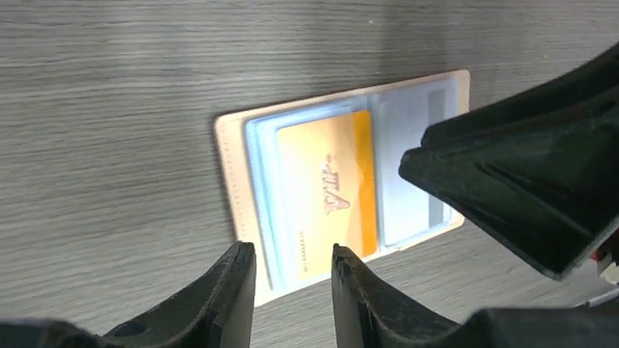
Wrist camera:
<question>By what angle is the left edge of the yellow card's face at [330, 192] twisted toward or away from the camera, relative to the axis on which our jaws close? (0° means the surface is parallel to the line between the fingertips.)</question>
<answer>23 degrees toward</answer>
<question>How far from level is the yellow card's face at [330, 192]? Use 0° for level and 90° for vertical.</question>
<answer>3 degrees</answer>
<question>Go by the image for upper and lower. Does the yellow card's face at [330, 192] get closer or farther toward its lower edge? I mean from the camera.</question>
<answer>farther</answer>
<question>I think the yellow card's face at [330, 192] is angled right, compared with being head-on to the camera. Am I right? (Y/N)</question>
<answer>Y</answer>
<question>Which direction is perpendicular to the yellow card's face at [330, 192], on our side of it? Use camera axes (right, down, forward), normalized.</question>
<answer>[0.42, 0.25, -0.87]</answer>
